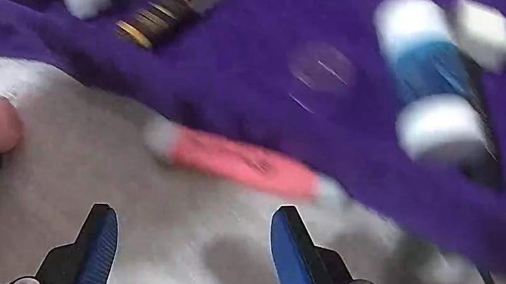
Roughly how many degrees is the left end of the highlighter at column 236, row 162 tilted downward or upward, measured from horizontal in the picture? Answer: upward by 18°
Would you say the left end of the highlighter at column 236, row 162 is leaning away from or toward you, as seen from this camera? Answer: away from me
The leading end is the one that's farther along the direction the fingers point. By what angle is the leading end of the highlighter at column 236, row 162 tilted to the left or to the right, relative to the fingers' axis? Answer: to the left by 69°
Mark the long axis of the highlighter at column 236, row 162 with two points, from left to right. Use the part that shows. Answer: column 145, row 133 and column 327, row 191
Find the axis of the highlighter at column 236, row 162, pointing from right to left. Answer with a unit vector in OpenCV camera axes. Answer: [-0.95, -0.29, 0.13]
